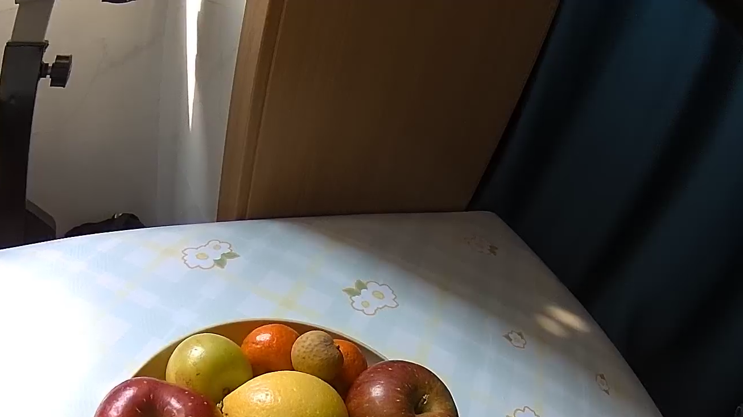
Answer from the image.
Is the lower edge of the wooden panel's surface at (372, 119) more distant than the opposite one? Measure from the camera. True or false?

true

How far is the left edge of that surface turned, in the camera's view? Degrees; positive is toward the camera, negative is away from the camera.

32

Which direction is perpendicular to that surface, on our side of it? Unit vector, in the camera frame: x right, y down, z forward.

(0.48, 0.55, -0.69)

